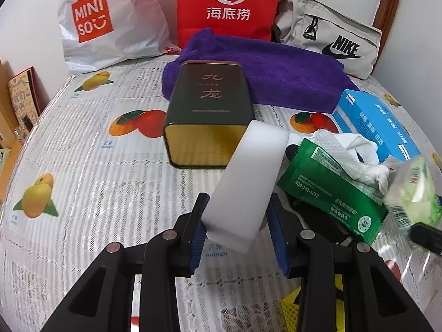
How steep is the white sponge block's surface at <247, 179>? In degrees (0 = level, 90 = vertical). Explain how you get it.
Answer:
Normal (right, down, forward): x=-0.02, y=-0.56, z=-0.83
Up: x=0.06, y=-0.57, z=-0.82
Result: 5°
